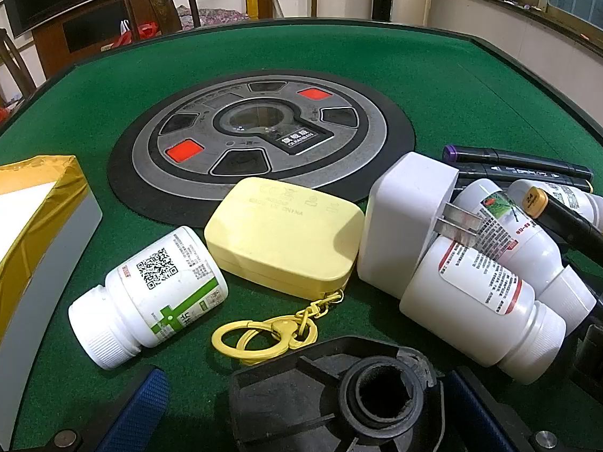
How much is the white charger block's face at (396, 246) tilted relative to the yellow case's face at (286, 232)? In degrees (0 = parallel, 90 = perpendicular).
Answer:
81 degrees
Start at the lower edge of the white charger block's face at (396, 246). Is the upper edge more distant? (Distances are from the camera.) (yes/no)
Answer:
no
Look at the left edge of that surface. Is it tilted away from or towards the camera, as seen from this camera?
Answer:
away
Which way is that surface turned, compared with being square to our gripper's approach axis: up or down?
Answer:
down
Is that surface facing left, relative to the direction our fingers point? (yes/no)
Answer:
yes
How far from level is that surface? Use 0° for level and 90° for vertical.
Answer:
83 degrees
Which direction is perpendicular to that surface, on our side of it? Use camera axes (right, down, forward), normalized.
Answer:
(-0.51, 0.53, -0.68)
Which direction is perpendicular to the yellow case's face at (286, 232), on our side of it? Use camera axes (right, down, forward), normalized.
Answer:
(0.03, -0.65, -0.76)
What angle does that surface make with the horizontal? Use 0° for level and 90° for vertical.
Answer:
4 degrees
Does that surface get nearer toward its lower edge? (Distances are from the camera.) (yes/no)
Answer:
yes
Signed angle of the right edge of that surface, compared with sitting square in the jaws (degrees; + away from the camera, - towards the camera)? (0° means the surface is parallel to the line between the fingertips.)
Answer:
1
